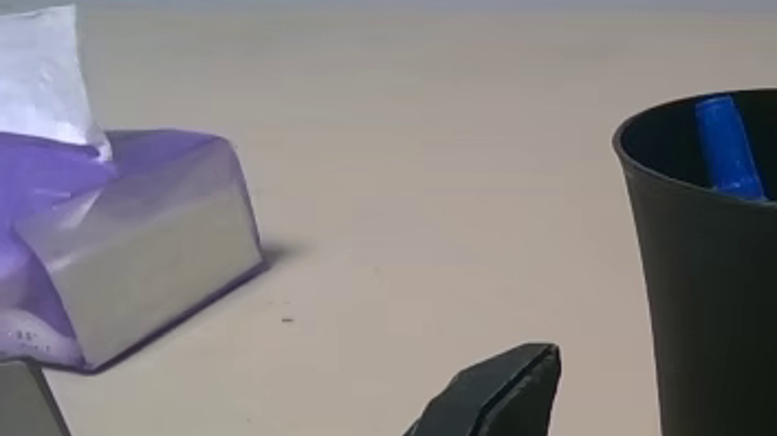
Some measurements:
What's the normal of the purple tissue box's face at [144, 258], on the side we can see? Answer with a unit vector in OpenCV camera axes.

[0.82, -0.01, -0.57]

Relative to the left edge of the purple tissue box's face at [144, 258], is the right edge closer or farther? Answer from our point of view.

Farther.

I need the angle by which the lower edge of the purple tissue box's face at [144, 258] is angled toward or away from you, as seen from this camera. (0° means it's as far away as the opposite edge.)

0°.

